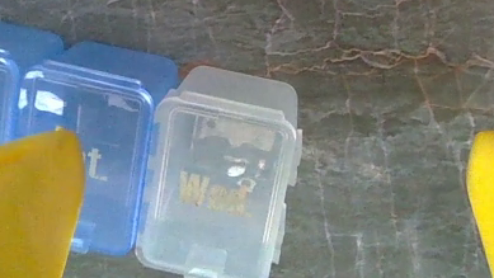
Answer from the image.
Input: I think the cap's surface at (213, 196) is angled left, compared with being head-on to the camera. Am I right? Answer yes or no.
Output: yes
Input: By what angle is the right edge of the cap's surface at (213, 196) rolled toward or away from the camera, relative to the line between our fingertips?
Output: toward by 3 deg
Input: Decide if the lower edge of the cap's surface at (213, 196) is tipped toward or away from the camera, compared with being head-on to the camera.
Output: away
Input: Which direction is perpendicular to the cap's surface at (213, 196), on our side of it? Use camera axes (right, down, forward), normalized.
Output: x=-0.11, y=0.44, z=-0.89
